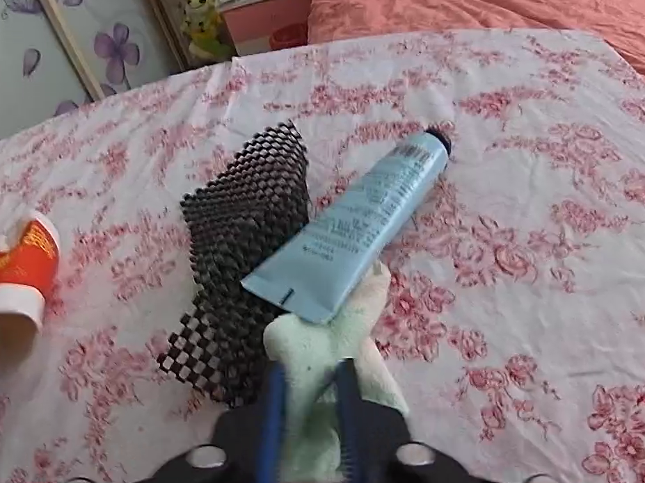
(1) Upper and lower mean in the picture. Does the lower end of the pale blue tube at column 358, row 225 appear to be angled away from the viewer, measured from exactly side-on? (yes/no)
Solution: No.
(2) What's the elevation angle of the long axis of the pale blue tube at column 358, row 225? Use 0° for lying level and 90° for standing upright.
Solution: 2 deg.
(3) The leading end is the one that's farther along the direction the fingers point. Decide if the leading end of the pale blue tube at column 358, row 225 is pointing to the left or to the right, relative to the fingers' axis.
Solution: Right.
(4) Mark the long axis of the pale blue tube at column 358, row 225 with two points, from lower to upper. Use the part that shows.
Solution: column 275, row 318 and column 440, row 132
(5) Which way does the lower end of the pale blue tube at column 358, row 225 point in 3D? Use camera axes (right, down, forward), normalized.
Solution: [-0.60, 0.65, -0.47]
